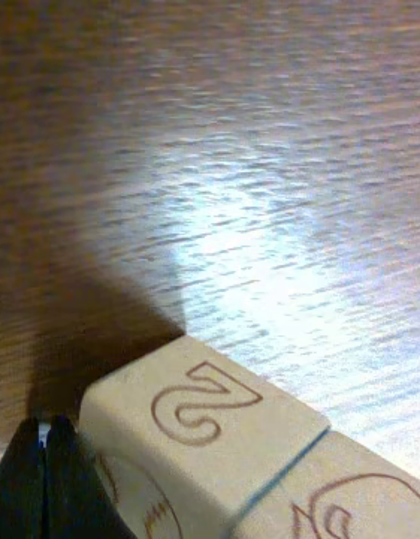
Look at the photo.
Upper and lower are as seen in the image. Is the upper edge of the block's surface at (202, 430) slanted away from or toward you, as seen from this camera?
away
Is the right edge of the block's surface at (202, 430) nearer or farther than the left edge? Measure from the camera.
farther
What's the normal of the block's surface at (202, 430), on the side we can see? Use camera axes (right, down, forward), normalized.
x=0.19, y=-0.86, z=-0.48
